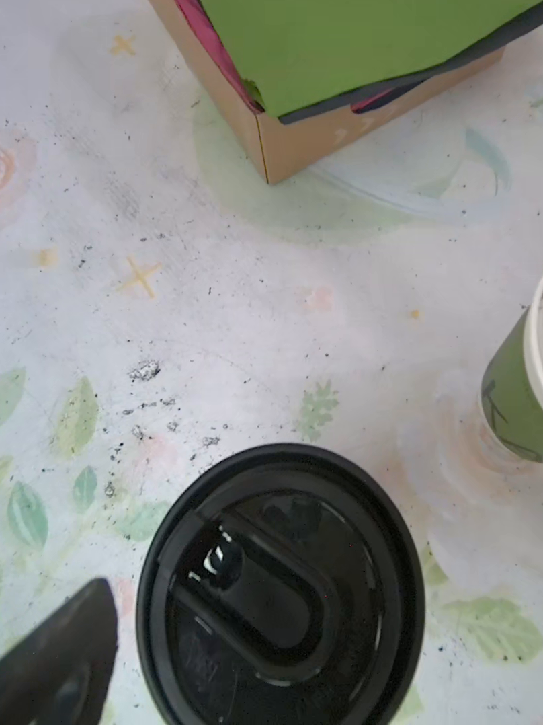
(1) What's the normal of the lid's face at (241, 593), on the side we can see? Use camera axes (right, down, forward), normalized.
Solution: (-0.08, -0.26, -0.96)
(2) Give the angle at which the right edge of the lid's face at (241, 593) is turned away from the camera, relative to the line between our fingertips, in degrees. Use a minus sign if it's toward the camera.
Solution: 3
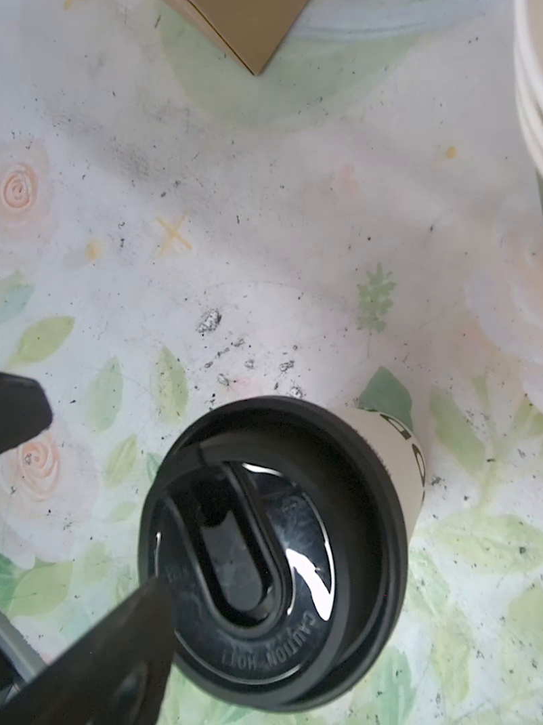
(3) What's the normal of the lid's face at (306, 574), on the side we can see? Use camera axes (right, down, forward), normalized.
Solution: (-0.46, 0.01, -0.89)
